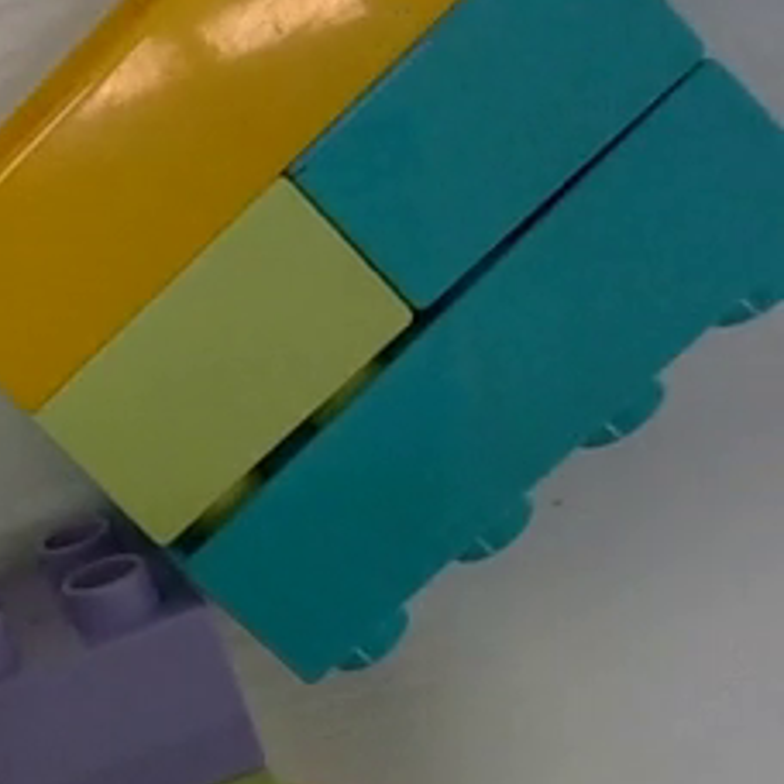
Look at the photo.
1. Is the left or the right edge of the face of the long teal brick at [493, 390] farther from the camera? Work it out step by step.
Normal (right, down, forward): (0.41, 0.15, -0.90)
Result: right
